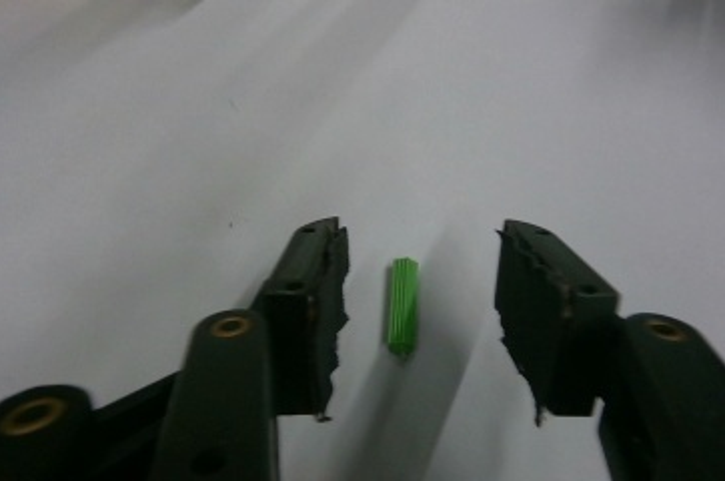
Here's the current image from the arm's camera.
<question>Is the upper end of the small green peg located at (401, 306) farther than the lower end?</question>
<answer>yes</answer>
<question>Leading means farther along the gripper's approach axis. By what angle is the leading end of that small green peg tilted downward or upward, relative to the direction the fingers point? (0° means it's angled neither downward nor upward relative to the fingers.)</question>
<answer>up by 45°</answer>
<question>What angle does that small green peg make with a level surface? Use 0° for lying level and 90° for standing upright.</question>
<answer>0°</answer>
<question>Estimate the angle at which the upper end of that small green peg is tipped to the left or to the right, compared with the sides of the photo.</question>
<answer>right by 2°</answer>
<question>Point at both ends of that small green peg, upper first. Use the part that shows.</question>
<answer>(403, 257) and (399, 357)</answer>
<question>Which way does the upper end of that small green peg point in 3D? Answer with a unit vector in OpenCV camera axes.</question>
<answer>x=0.08, y=-0.89, z=0.45</answer>
